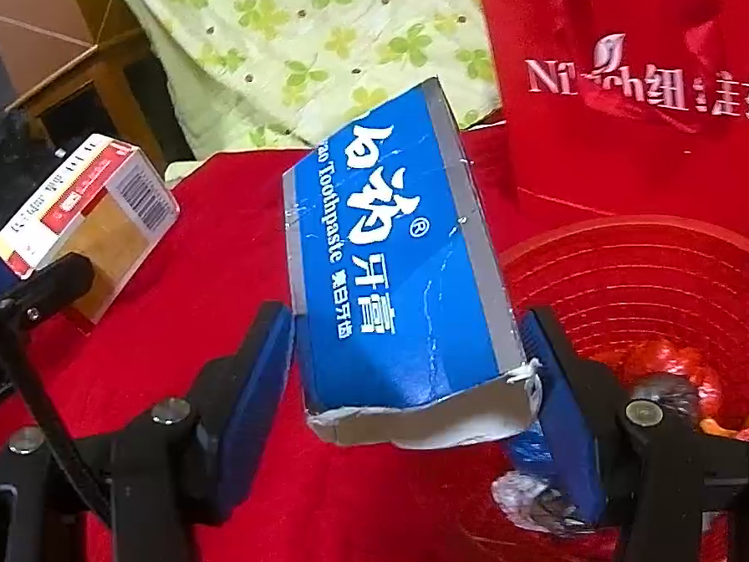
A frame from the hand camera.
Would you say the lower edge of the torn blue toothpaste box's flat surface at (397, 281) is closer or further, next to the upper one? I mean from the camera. Closer
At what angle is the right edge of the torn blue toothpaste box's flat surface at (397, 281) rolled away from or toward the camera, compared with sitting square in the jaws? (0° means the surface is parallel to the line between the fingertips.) Toward the camera by 24°
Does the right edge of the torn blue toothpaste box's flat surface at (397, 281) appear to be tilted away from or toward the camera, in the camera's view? Toward the camera
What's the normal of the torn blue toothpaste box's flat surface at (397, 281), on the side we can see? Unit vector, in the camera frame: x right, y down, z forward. [-0.45, -0.36, -0.82]
